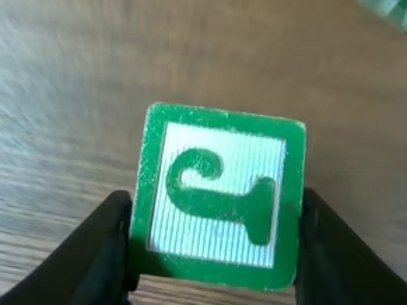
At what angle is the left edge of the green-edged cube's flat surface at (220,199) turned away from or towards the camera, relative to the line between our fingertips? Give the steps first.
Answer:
Normal (right, down, forward): [-0.01, -0.06, -1.00]
Line between the fingertips: [1.00, 0.01, -0.02]
Result: 0°.
